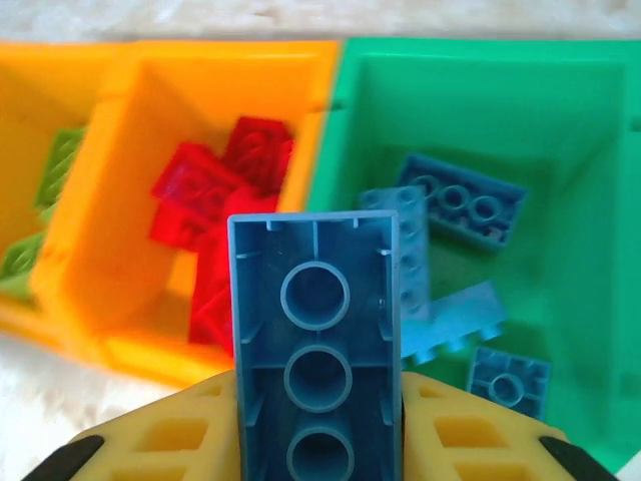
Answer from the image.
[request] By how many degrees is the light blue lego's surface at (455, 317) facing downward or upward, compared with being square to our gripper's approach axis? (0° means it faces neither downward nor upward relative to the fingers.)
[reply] 40 degrees upward.
